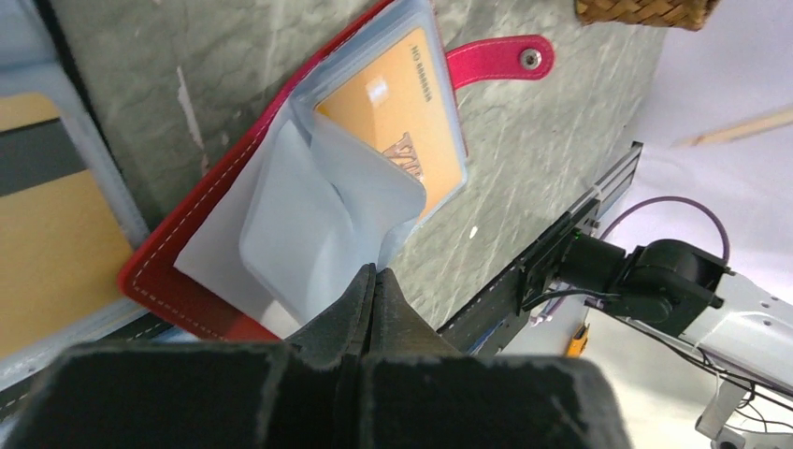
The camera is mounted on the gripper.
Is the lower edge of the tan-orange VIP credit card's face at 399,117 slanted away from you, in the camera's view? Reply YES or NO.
YES
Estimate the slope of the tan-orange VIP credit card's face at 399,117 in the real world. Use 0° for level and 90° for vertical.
7 degrees
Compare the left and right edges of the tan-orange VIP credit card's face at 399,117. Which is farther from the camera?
right
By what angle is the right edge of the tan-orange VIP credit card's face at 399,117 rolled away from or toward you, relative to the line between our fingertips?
41 degrees away
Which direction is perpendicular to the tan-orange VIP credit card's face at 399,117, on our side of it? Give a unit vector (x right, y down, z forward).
(0.65, 0.41, -0.64)
